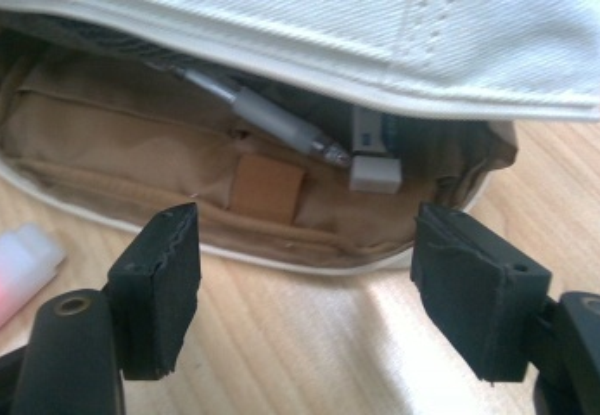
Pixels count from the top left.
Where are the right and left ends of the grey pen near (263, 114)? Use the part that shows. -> (350, 164) and (170, 60)
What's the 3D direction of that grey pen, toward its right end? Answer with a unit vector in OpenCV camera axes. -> x=0.82, y=0.53, z=-0.23
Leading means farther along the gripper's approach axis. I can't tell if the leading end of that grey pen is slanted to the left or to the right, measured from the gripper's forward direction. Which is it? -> to the left
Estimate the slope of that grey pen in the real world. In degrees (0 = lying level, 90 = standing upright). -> 3 deg
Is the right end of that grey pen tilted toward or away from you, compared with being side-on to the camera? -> toward me
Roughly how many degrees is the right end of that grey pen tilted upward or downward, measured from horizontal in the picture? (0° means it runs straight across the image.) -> 30 deg downward
